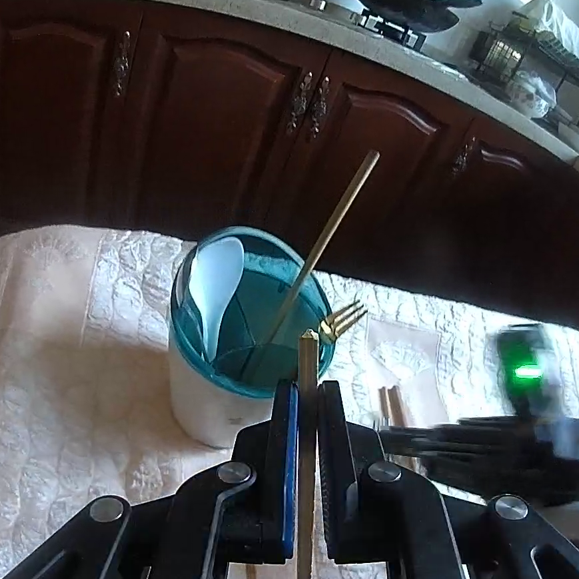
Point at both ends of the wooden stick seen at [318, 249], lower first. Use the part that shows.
[262, 348] and [375, 150]
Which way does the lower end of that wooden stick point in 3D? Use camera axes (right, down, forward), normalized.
[-0.48, 0.84, 0.25]
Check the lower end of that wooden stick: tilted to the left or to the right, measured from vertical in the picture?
To the left.
